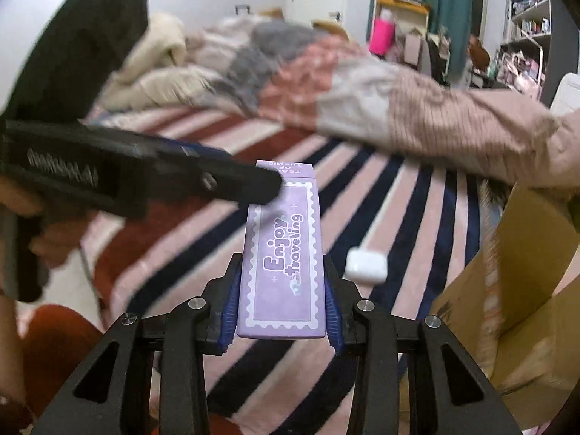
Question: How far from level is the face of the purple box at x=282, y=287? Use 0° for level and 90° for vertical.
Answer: 11 degrees

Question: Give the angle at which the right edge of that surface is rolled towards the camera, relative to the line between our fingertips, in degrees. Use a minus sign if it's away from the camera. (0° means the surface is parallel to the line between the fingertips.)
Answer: 0

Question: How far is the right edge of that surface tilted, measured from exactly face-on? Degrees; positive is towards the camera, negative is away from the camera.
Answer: -1

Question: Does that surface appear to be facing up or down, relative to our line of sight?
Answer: Up

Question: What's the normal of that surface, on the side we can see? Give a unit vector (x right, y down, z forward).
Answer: x=0.04, y=-0.52, z=-0.85

